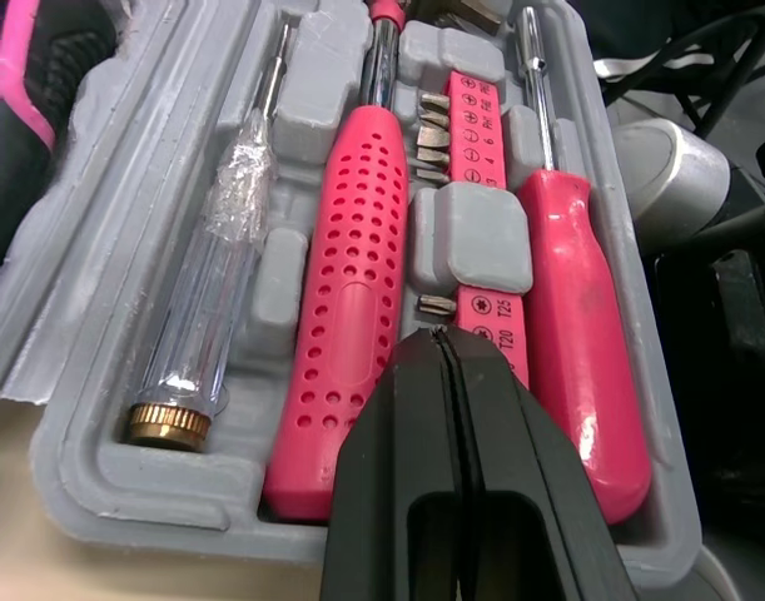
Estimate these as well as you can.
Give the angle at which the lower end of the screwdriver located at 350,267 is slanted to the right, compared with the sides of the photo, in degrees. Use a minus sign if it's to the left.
-9
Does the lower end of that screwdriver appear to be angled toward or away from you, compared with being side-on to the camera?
toward
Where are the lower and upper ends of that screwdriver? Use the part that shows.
308,521 and 394,1
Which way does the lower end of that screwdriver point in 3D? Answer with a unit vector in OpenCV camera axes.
x=-0.10, y=0.85, z=-0.52
